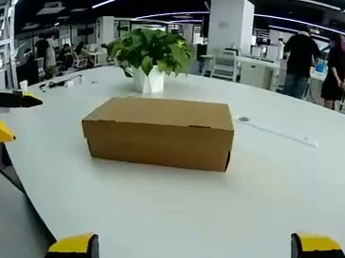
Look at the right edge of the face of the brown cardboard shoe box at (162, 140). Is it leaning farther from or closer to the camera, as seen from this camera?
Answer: closer to the camera
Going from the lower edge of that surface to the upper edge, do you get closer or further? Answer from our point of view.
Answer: closer
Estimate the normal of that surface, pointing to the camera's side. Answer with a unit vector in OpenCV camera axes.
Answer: [-0.18, 0.45, -0.88]
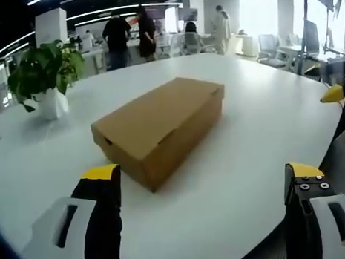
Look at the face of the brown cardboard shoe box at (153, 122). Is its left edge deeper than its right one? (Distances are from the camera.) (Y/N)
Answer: Y
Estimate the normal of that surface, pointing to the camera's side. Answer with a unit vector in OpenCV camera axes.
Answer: [-0.12, -0.79, -0.60]
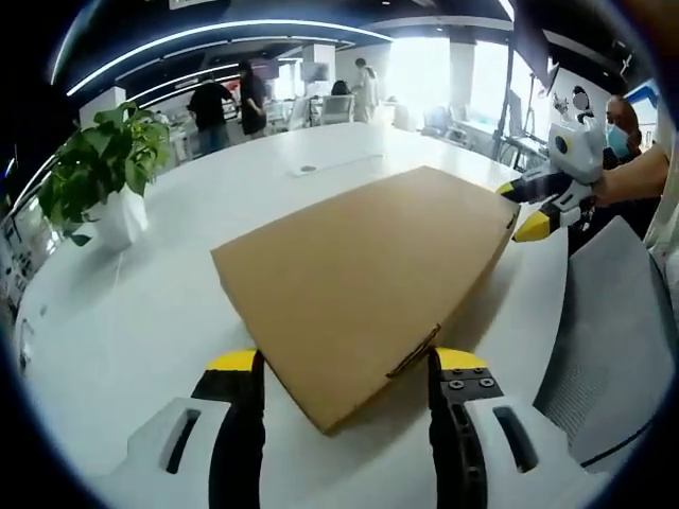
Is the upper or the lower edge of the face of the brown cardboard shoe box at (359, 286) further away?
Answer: the upper edge
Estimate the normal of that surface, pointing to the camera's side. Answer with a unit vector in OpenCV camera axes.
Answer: [-0.02, -0.74, -0.67]
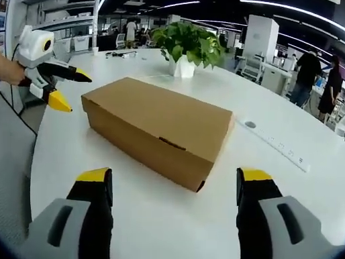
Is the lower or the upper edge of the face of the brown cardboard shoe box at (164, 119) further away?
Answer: the upper edge
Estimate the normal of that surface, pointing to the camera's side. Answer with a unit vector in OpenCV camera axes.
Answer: [0.10, -0.78, -0.62]
